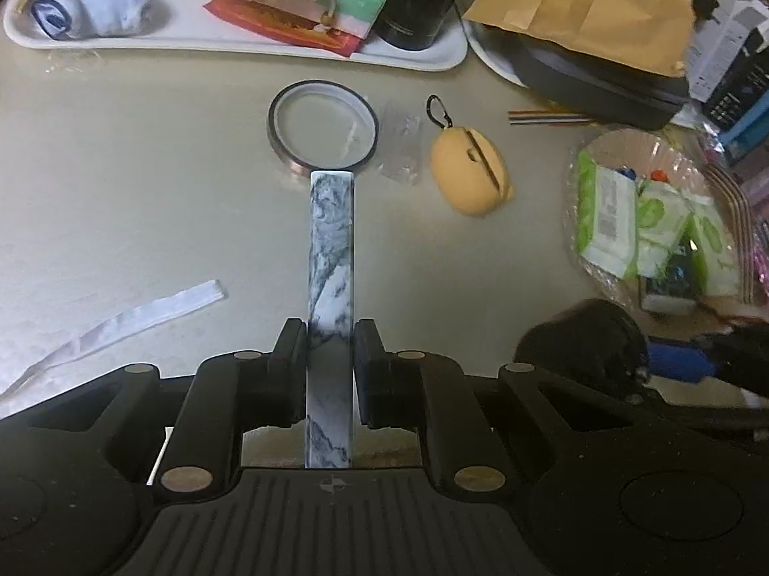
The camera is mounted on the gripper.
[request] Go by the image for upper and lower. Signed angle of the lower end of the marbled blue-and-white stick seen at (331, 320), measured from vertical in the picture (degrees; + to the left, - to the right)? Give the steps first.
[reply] Ends: lower (329, 467); upper (333, 171)
Result: 1
